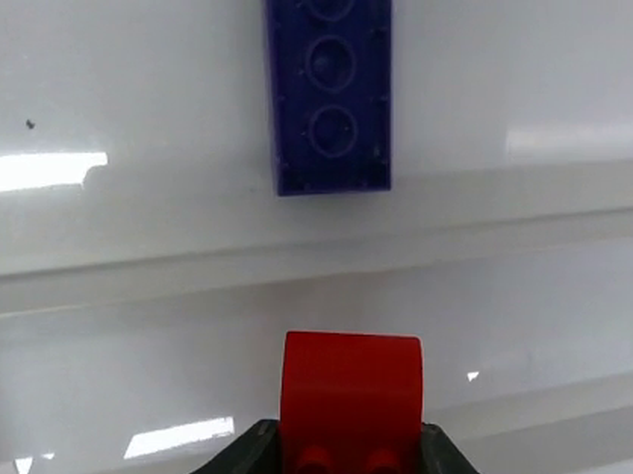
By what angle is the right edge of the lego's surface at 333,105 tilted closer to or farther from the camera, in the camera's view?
11 deg farther

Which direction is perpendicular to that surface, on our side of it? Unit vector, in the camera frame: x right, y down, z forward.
x=0.17, y=0.16, z=-0.97

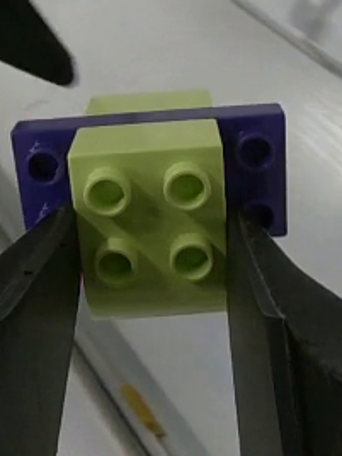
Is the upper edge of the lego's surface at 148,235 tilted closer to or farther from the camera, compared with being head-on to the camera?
closer

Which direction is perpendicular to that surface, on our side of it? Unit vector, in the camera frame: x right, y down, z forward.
x=0.01, y=0.45, z=-0.89

